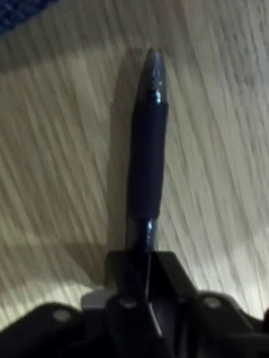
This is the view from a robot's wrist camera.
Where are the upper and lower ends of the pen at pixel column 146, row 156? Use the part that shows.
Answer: column 155, row 49 and column 139, row 255
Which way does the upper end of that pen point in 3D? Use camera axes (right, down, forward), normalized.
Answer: (0.06, -0.98, -0.20)
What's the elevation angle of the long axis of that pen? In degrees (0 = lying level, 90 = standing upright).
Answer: 2°
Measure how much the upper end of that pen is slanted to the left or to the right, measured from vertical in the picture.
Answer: To the right by 5°
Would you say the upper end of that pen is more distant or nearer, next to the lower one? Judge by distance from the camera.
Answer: Nearer
